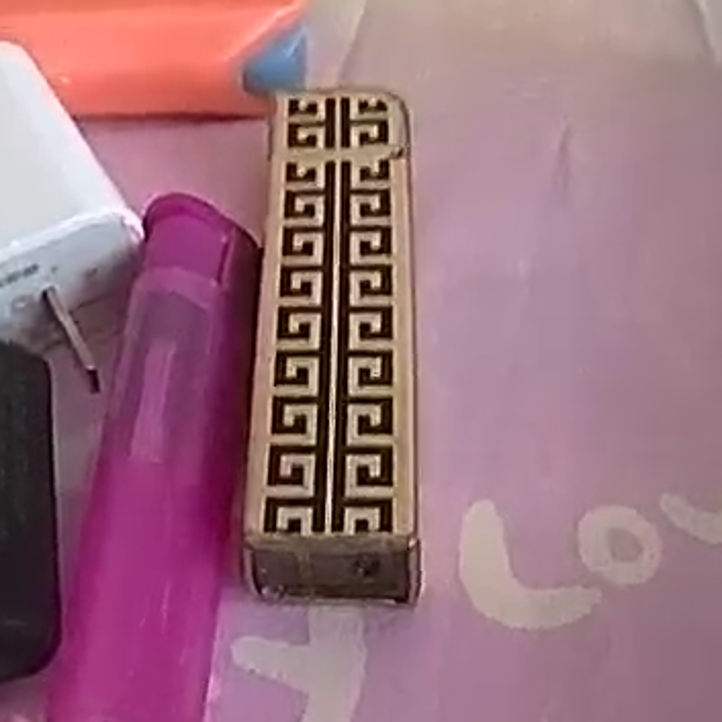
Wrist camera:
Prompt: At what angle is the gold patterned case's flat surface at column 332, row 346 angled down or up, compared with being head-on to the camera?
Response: Up by 39°

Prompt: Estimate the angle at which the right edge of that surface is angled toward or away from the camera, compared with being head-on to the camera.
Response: Toward the camera by 5°

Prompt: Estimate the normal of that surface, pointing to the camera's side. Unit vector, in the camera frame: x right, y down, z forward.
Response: [-0.04, -0.62, -0.78]

